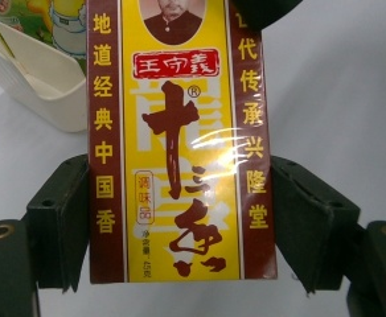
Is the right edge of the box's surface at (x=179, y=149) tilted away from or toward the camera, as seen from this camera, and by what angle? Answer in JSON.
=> {"direction": "away", "degrees": 2}
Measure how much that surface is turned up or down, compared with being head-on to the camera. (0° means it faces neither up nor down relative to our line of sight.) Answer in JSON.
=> {"direction": "up", "degrees": 6}
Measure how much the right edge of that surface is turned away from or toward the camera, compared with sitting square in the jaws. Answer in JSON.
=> {"direction": "toward", "degrees": 4}
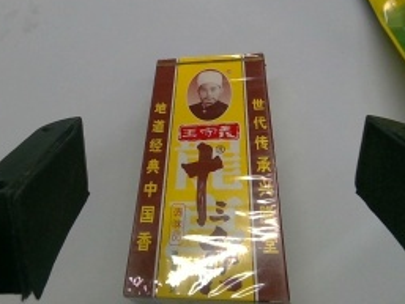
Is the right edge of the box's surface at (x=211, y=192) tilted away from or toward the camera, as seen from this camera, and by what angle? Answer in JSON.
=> {"direction": "toward", "degrees": 4}
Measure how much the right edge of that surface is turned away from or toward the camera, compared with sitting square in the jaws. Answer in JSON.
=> {"direction": "toward", "degrees": 8}
